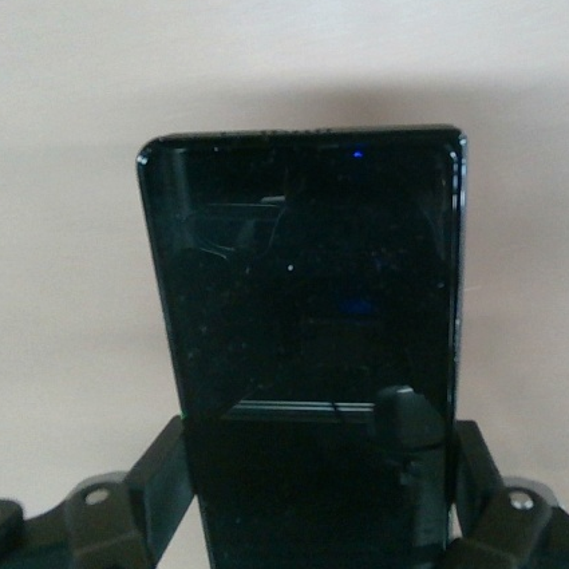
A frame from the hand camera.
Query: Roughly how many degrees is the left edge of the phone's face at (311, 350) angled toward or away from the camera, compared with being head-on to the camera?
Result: 8° away
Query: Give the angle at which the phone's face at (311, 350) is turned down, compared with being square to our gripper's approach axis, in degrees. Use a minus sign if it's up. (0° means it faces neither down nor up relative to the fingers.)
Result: 11
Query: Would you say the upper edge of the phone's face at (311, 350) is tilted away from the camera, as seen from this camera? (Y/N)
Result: N
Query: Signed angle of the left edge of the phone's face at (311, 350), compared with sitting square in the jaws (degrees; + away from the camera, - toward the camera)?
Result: 3
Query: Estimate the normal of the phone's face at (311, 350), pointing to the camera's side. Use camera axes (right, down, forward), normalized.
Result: x=-0.18, y=0.37, z=-0.91
